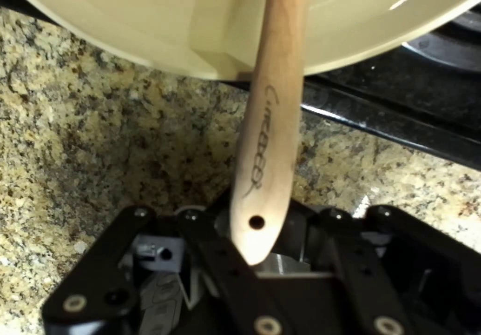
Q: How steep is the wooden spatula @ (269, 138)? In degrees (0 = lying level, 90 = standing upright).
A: 23 deg.
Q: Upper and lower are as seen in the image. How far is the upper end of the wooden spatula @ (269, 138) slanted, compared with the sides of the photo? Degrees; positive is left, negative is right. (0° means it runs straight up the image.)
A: -7
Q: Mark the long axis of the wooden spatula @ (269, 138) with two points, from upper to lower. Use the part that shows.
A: (286, 0) and (252, 264)
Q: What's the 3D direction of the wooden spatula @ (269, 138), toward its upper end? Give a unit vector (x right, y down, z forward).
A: (0.12, -0.99, 0.00)
